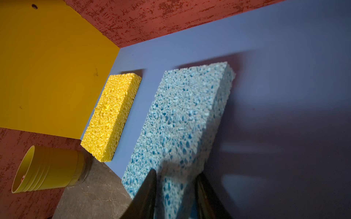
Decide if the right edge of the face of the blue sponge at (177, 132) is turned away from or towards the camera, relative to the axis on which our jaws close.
towards the camera

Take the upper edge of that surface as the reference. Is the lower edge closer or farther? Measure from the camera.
closer

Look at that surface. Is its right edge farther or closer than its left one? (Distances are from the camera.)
closer

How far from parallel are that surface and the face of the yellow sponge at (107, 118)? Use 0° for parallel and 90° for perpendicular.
5 degrees

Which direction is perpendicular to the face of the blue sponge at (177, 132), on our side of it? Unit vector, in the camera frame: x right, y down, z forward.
(-0.58, -0.36, -0.73)

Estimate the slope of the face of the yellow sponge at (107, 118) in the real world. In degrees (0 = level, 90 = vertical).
0 degrees

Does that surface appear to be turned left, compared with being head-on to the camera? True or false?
true

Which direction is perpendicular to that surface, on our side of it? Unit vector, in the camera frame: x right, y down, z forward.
(-0.53, -0.33, -0.79)

